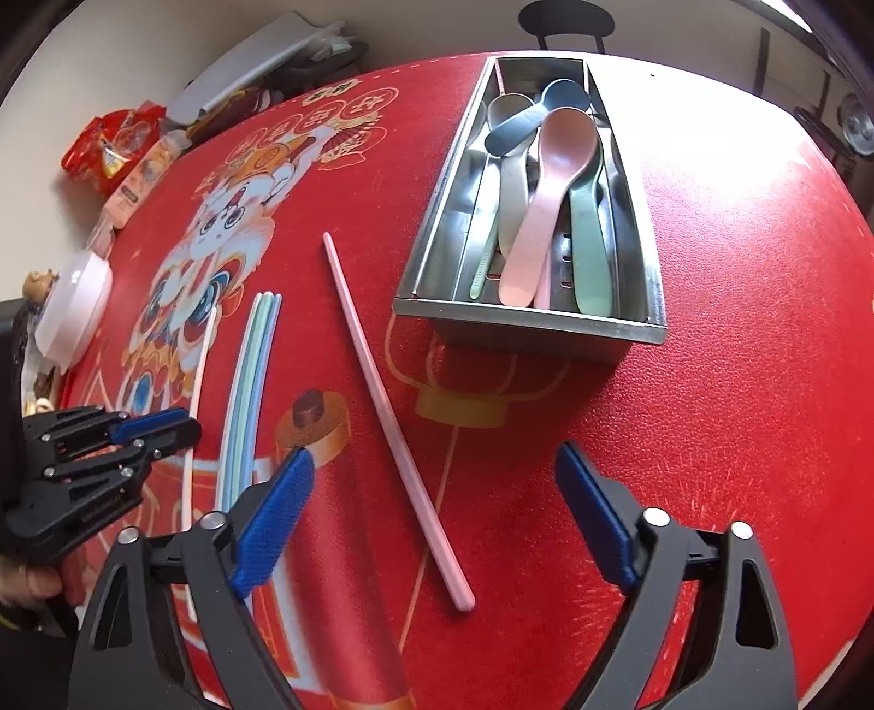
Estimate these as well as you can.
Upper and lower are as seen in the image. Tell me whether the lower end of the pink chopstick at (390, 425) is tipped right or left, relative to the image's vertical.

Right

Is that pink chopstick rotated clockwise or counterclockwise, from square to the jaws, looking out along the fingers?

Counterclockwise

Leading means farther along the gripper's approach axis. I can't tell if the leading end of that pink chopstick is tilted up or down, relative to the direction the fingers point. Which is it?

Up

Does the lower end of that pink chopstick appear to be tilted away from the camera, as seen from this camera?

No

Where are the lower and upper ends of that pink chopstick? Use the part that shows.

(469, 611) and (325, 232)

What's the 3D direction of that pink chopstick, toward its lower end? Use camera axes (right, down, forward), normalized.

[0.39, 0.79, -0.47]

